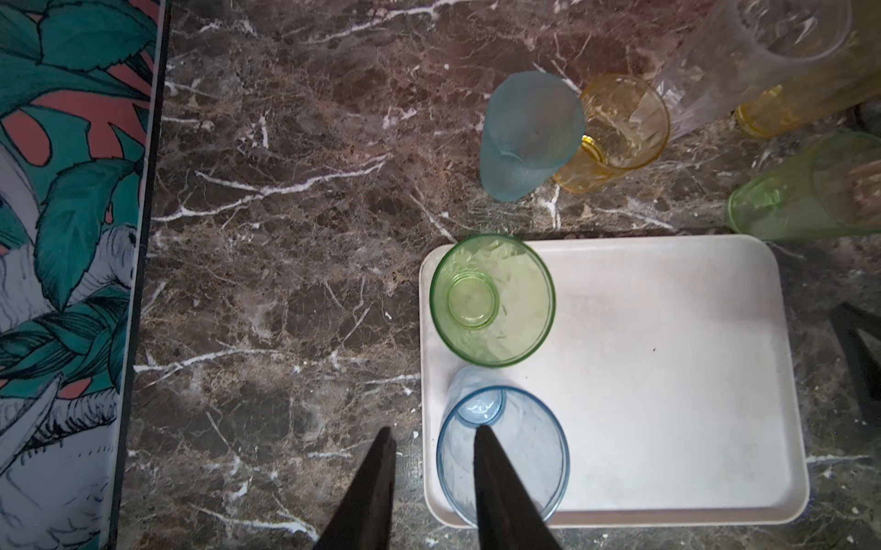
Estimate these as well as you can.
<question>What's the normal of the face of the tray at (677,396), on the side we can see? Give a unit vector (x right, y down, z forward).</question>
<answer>[-0.01, -0.09, -1.00]</answer>
